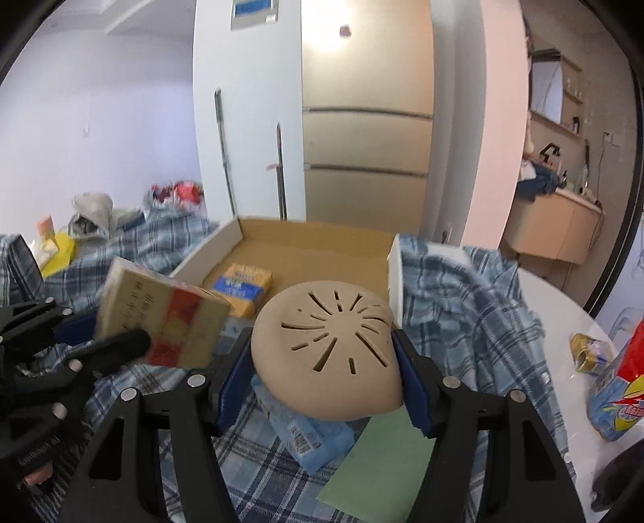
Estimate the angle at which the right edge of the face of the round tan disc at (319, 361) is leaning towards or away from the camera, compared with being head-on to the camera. away by 5 degrees
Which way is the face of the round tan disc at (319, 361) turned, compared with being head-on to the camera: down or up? up
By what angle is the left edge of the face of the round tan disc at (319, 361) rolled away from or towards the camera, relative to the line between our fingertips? towards by 4 degrees
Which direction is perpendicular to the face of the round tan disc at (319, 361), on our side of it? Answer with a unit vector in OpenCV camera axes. [0.07, -0.83, -0.56]
